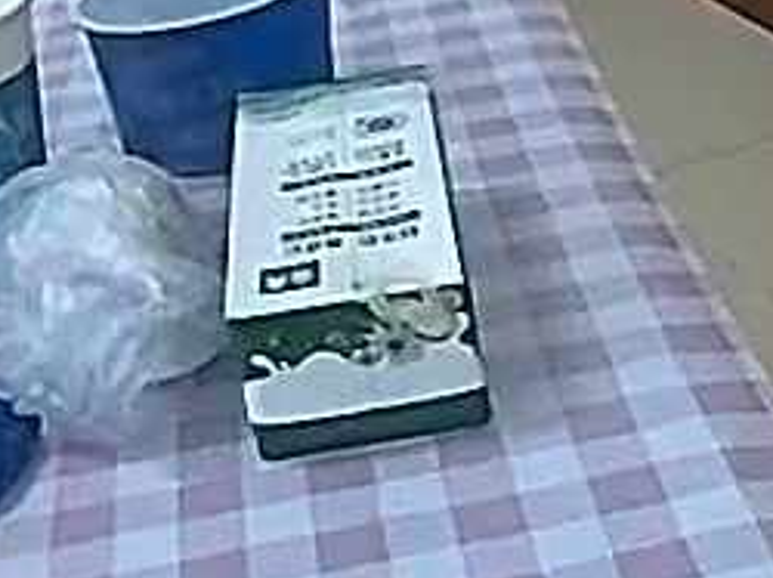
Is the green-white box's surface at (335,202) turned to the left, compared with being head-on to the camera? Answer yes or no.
yes
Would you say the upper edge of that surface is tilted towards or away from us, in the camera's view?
away
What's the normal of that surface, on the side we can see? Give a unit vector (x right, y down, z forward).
x=-0.16, y=-0.87, z=-0.47
